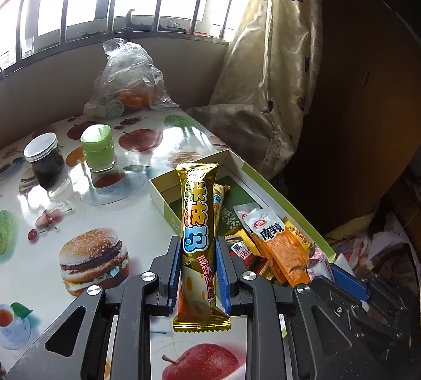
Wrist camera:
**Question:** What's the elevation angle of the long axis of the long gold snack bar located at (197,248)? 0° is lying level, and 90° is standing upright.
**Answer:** 8 degrees

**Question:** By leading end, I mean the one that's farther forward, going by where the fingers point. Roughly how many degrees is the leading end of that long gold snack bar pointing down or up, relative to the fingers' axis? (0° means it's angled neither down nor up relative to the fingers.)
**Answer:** 44 degrees up

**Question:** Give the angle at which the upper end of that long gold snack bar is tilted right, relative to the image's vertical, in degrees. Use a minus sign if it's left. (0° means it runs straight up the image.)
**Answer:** 0

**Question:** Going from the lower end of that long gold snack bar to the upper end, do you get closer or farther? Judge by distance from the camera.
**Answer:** Farther

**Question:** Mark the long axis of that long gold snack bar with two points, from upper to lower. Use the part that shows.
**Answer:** (197,163) and (197,332)

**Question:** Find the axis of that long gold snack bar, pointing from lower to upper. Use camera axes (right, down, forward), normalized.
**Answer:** x=-0.04, y=-0.84, z=0.54

